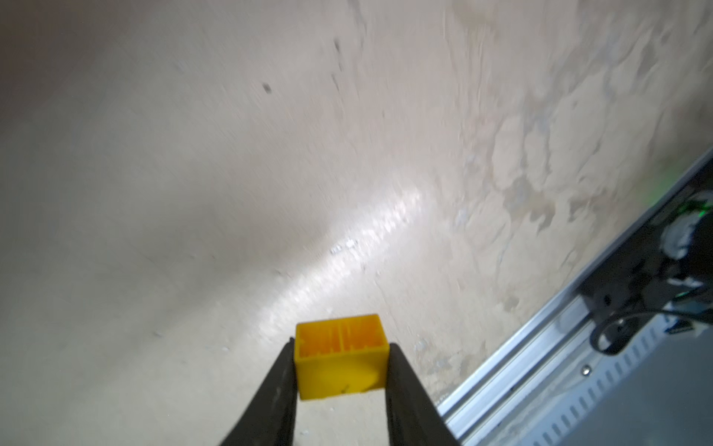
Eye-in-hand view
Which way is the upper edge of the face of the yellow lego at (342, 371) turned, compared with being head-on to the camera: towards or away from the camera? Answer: towards the camera
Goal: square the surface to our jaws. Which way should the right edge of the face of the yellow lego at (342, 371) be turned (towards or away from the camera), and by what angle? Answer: turn it towards the camera by 5°
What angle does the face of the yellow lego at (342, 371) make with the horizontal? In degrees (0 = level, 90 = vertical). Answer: 8°
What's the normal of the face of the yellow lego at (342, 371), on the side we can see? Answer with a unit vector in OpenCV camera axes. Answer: [0.15, 0.31, -0.94]
